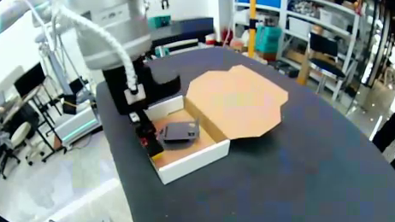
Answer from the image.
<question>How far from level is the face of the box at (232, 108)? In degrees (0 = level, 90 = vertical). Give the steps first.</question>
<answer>Normal (right, down, forward): x=-0.21, y=-0.72, z=-0.66
Up: x=-0.06, y=-0.81, z=-0.58
Result: 12°.</answer>
